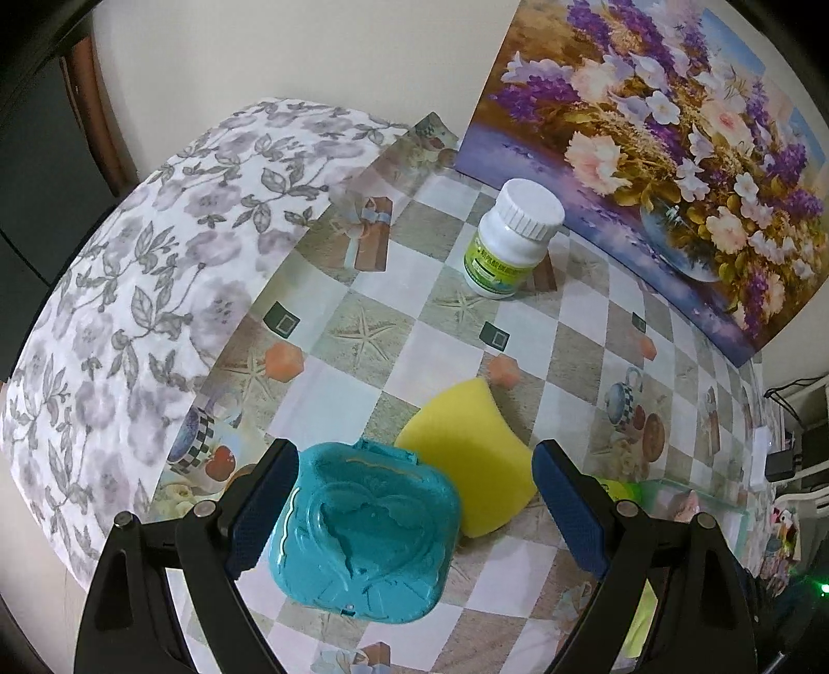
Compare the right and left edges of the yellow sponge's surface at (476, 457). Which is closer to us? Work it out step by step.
Normal (right, down, forward): x=0.19, y=-0.39, z=-0.90
Result: the left edge
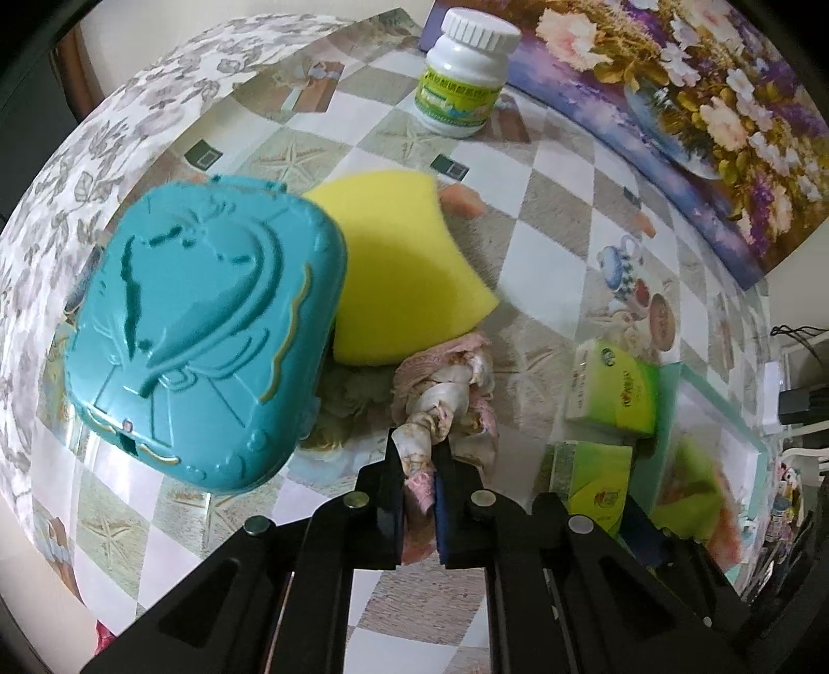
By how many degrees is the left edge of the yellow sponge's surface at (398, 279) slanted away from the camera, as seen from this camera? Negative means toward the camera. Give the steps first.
Normal (right, down, forward): x=0.21, y=-0.24, z=-0.95
Result: -11
